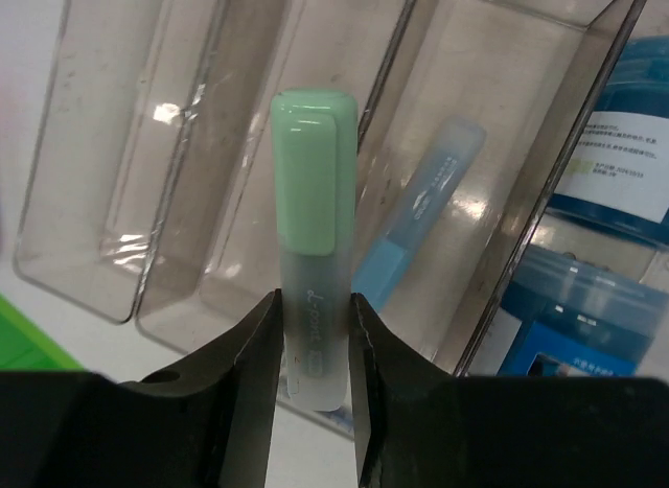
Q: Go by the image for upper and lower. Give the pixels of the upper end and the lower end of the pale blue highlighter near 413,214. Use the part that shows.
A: 468,119 and 363,302
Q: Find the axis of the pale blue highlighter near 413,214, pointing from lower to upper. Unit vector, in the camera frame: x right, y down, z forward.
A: [0.50, -0.86, 0.06]
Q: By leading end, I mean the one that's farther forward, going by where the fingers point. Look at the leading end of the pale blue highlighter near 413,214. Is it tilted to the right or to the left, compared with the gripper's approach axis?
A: Right.
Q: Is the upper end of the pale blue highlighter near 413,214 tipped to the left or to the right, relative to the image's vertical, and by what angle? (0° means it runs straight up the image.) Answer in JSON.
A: {"direction": "right", "degrees": 30}
